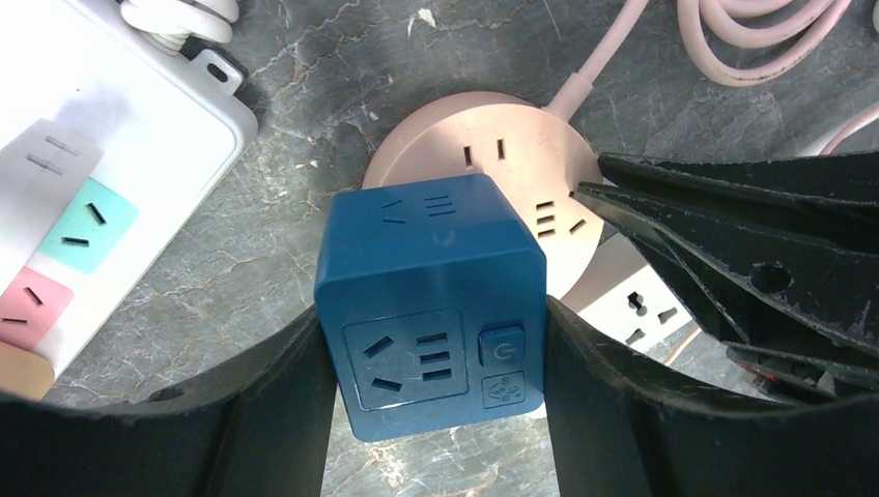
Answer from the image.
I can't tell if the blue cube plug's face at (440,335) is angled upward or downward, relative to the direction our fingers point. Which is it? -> Up.
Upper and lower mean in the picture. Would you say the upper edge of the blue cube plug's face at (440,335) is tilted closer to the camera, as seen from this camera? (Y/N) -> Y
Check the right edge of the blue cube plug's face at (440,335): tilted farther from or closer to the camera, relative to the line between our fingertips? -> Farther.
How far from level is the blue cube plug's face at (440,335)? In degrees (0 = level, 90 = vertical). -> 3°.
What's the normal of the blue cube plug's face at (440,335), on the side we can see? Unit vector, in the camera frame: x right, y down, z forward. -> (0.15, 0.41, -0.90)
